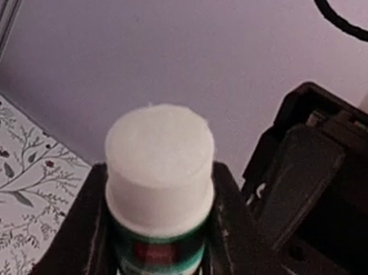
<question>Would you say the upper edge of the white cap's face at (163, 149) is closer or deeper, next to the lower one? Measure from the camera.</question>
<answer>deeper</answer>
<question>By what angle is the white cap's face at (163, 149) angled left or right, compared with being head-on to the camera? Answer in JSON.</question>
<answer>{"direction": "left", "degrees": 2}</answer>
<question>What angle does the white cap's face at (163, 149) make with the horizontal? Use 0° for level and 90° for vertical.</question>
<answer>36°</answer>
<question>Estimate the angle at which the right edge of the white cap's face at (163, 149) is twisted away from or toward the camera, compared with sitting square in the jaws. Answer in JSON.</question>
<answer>{"direction": "toward", "degrees": 2}</answer>
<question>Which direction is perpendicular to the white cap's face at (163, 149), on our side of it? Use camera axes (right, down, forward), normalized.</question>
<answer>(0.00, -0.54, -0.84)</answer>
